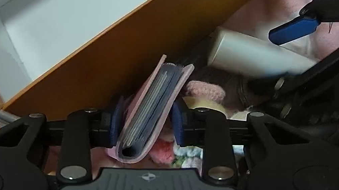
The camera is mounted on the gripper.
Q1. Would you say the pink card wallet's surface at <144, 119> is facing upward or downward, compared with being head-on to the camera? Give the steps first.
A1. Normal (right, down, forward): x=0.22, y=-0.24, z=-0.95
Result: upward

